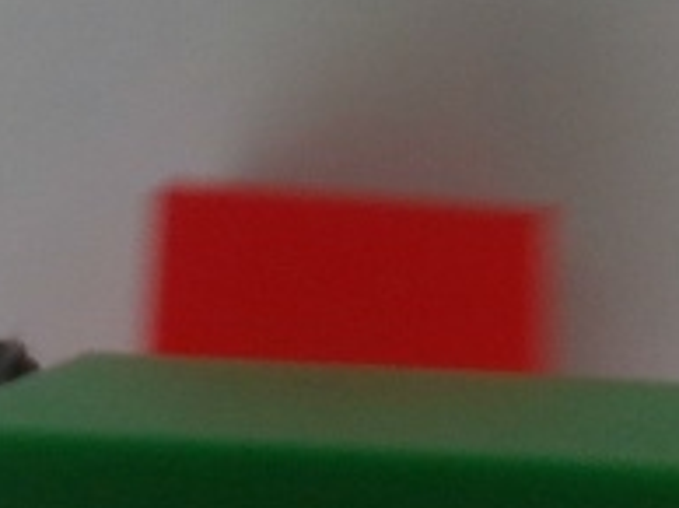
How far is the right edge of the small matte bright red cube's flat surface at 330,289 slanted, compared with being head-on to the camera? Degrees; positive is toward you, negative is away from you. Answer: -5
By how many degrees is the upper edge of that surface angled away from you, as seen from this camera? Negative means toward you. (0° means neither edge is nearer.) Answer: 16
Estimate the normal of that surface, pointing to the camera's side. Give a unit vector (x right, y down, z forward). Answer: (0.09, -0.29, -0.95)
